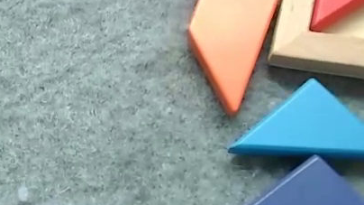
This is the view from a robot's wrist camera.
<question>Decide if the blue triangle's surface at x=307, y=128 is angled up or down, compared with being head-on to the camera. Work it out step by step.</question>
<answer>Normal (right, down, forward): x=-0.01, y=-0.34, z=-0.94
Result: up</answer>
